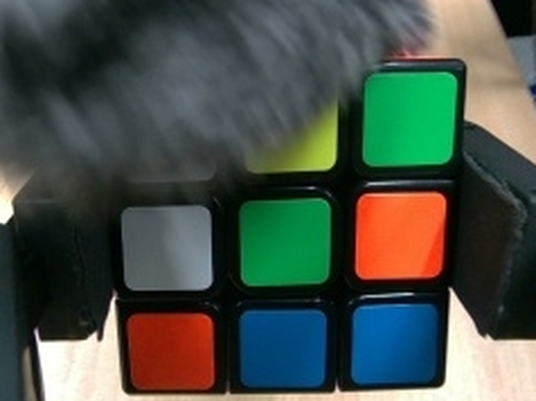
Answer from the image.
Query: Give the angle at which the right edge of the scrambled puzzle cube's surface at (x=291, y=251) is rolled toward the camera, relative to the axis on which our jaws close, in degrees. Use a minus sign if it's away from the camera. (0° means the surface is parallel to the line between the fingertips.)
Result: 0
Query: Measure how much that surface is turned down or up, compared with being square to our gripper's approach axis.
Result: up by 7 deg
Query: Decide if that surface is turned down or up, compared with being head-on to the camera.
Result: down
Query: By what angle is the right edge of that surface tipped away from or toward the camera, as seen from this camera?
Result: away by 7 deg
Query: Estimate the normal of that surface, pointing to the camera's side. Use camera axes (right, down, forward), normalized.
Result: (0.06, 0.26, -0.96)
